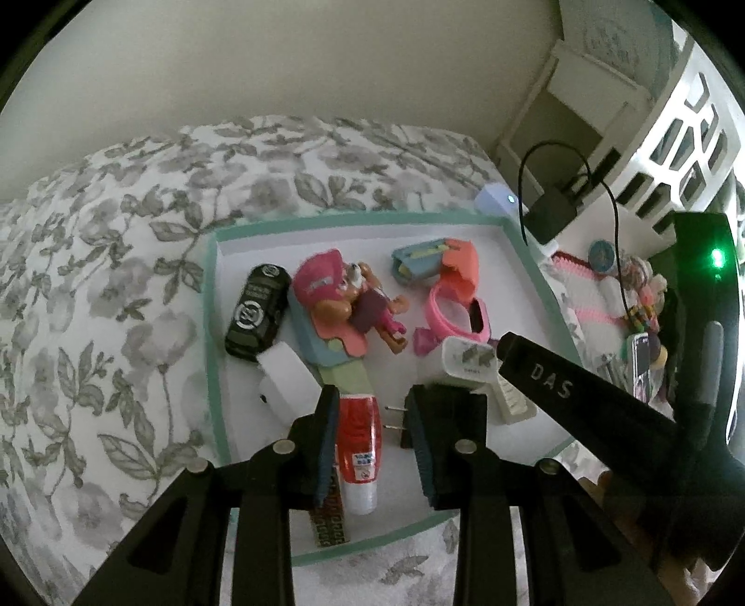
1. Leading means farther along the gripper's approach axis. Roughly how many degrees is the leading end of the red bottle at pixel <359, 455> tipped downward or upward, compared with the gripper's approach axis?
65° upward
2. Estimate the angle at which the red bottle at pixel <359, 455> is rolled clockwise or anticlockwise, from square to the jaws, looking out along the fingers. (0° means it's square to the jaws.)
1° clockwise
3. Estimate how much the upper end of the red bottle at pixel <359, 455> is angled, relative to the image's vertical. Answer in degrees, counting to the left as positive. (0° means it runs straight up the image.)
-1
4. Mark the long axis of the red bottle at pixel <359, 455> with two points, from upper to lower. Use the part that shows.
<360, 395> and <359, 514>
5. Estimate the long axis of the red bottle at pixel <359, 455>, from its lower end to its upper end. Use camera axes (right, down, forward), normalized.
x=0.02, y=-0.97, z=0.22
